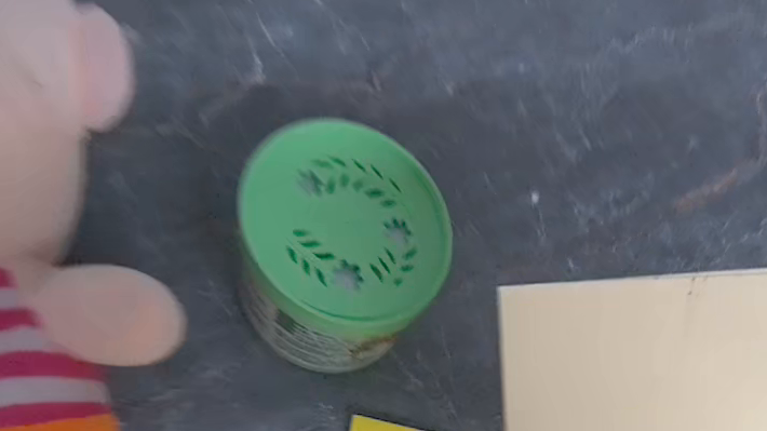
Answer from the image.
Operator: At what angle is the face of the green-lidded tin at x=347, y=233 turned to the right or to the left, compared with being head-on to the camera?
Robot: right by 15°
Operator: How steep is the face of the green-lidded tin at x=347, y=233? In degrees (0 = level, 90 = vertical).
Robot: 5°
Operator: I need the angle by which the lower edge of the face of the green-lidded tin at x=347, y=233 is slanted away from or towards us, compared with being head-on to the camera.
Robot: towards by 25°
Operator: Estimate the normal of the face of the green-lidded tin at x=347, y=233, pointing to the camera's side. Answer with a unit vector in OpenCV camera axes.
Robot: [0.28, -0.43, -0.86]
